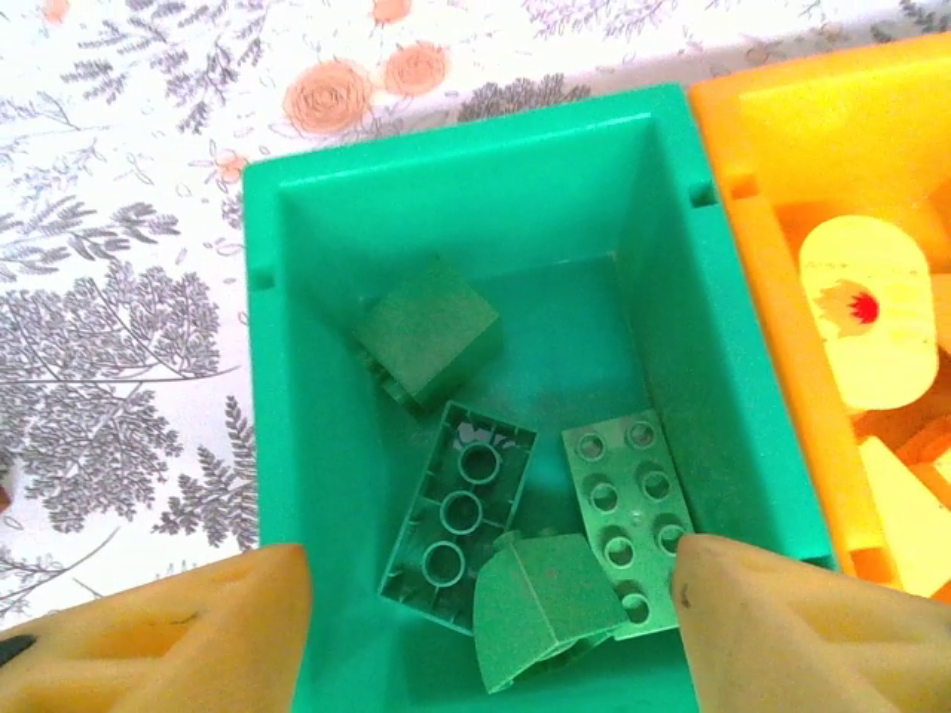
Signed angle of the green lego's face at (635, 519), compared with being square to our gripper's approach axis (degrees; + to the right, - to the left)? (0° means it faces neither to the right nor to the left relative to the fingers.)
-6
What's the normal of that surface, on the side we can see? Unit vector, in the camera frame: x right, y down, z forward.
(-0.10, -0.29, -0.95)
